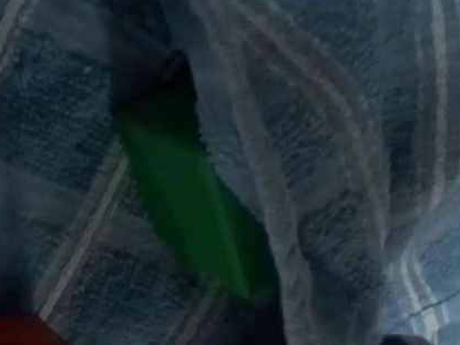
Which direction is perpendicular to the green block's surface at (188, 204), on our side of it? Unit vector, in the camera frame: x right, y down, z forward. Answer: [-0.77, 0.46, -0.44]
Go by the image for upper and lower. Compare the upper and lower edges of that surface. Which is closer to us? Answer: upper
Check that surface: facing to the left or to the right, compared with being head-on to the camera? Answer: left
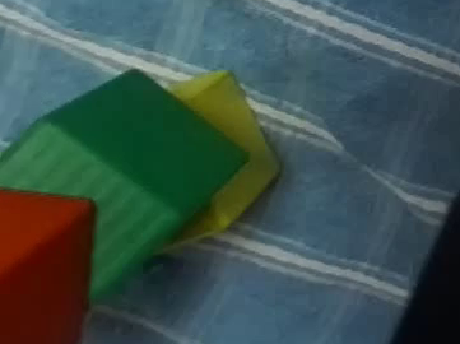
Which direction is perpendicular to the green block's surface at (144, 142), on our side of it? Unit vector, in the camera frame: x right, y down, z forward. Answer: [0.55, -0.63, -0.55]
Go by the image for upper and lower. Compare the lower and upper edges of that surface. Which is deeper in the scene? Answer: upper
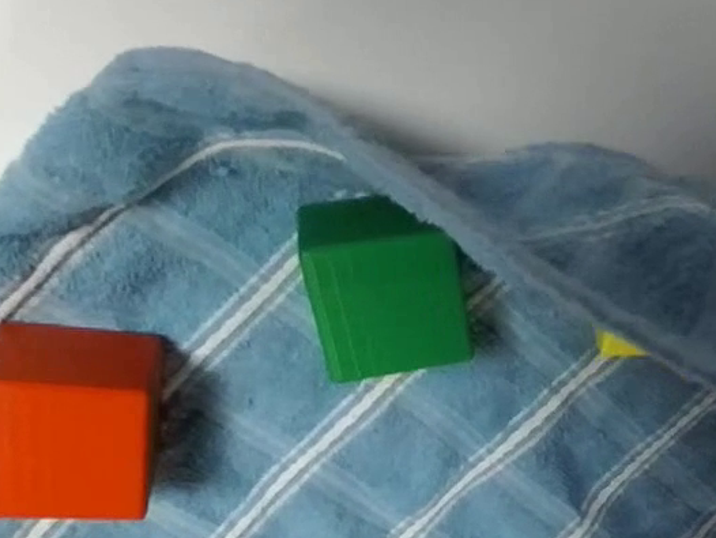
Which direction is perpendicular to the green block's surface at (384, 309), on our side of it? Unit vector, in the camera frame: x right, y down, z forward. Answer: [0.01, 0.36, -0.93]
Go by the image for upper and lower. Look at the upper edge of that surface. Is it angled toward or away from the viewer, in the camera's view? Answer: toward
